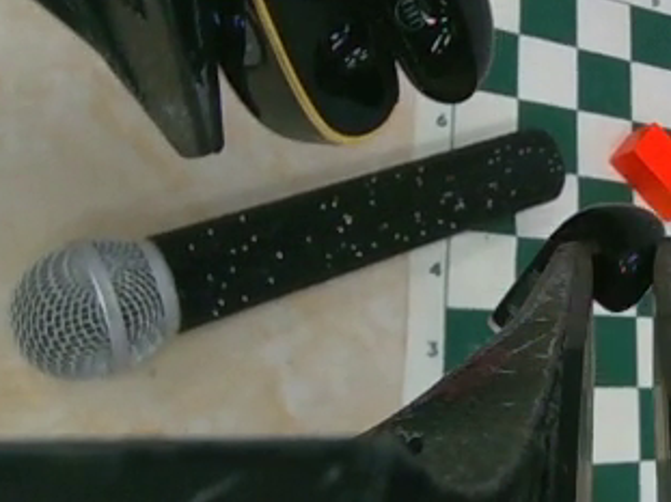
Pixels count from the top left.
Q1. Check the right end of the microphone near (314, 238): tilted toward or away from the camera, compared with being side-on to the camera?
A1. away from the camera

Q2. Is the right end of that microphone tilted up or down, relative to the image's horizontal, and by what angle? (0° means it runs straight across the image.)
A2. 19° up

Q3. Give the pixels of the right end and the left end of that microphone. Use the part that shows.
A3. (561, 155) and (15, 338)

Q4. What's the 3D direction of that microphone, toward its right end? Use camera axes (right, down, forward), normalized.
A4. x=0.86, y=-0.30, z=0.42

